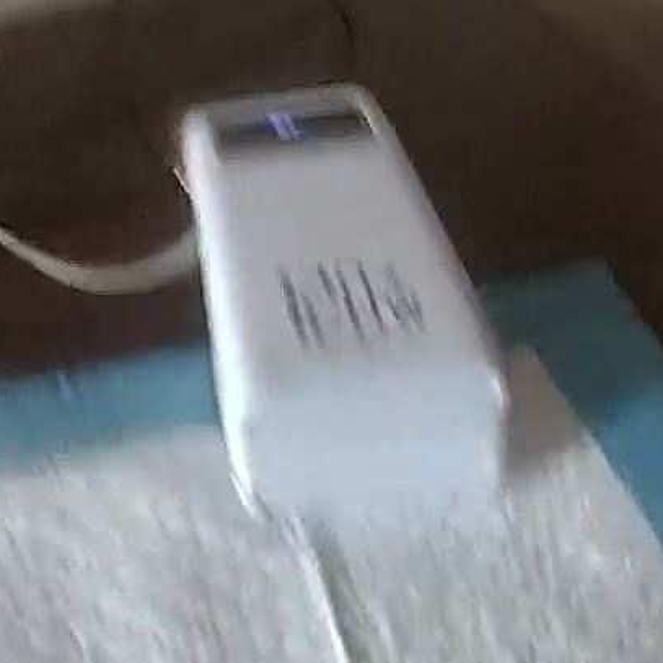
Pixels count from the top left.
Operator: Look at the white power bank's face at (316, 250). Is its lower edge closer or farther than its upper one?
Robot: Closer
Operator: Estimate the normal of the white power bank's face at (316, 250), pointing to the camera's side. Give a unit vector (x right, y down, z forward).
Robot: [-0.07, -0.78, -0.63]
